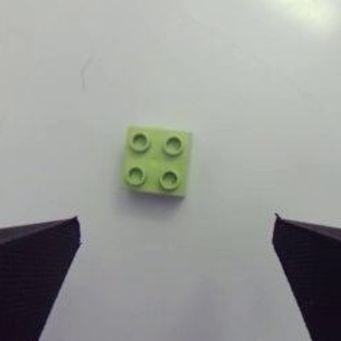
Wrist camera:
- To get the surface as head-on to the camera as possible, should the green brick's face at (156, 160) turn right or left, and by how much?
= Turn it 6 degrees right.
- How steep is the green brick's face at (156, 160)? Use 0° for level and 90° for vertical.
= 2 degrees.
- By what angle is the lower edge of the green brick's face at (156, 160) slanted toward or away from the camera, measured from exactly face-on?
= 3 degrees toward.
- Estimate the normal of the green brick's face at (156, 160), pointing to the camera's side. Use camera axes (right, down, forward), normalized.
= x=-0.07, y=-0.02, z=-1.00
